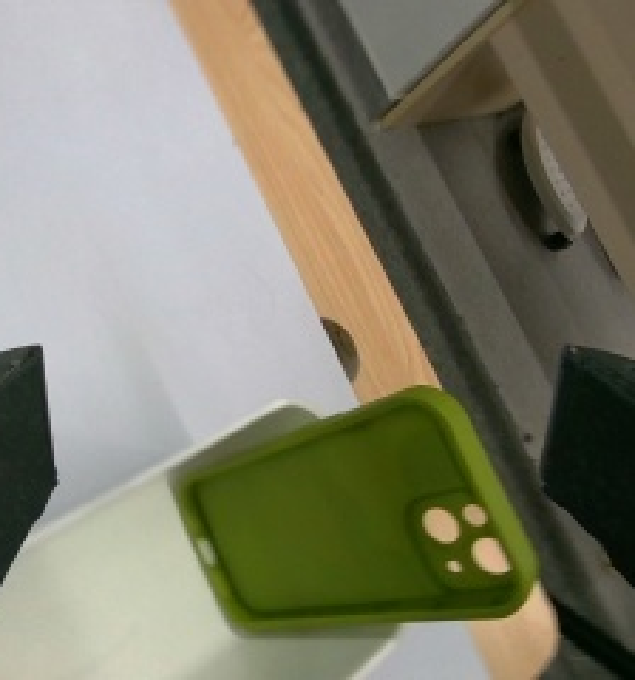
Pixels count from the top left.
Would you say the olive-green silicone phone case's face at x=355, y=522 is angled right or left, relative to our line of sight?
Left.
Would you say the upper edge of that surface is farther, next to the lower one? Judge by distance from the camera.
No.
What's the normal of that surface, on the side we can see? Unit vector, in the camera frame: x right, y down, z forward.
x=-0.57, y=0.25, z=-0.78
